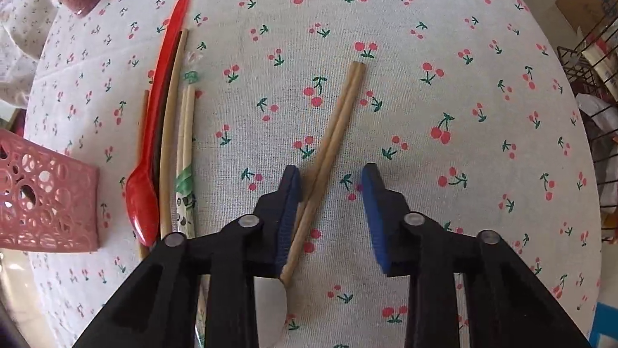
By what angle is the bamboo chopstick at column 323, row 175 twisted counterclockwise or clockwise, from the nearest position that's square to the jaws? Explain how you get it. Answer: Ends: upper column 362, row 63; lower column 282, row 285
Axis, lower to upper (right, down, forward): (0.35, -0.94, 0.06)
Fingers: (0.08, -0.49, 0.87)
Result: clockwise by 23°
